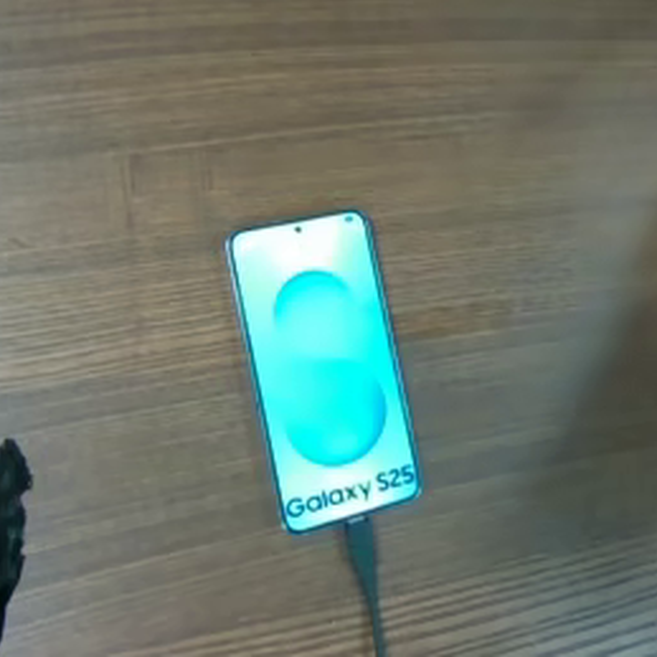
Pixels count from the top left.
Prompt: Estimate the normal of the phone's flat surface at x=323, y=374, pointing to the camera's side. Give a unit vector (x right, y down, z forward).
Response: (0.17, 0.02, -0.99)

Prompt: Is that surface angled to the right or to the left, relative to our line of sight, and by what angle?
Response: 10 degrees right

